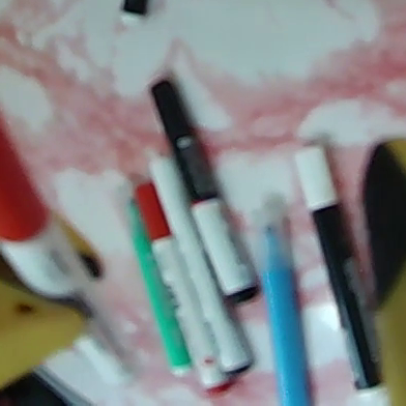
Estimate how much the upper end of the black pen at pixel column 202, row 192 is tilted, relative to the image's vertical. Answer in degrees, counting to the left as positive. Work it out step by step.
Ends: upper column 161, row 79; lower column 243, row 301
Result: 20
